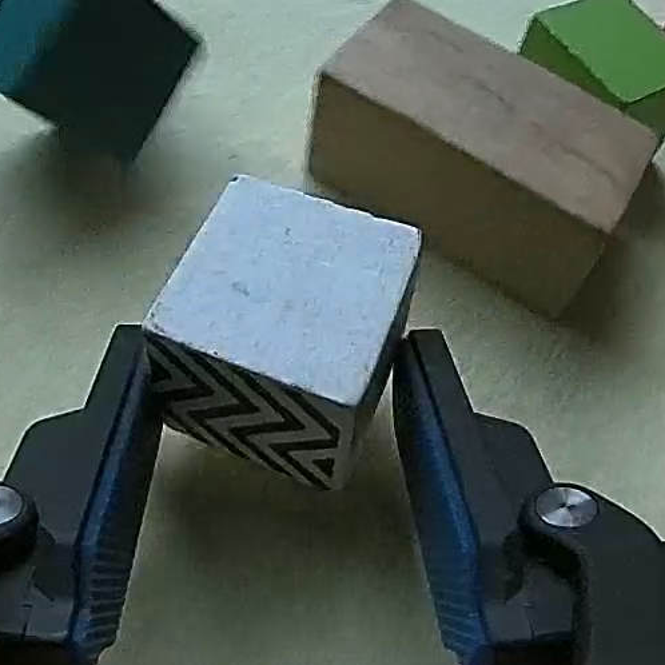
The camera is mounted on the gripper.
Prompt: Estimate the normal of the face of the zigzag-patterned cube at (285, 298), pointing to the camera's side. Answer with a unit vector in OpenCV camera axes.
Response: (0.09, -0.51, -0.85)

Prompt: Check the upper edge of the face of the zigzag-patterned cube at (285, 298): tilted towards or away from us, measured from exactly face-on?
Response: Away from us

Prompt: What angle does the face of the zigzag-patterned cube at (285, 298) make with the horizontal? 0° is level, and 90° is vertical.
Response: 4 degrees

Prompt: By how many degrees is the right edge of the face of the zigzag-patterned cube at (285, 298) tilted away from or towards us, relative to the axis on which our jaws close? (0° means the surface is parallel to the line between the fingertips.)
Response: Away from us by 1 degree

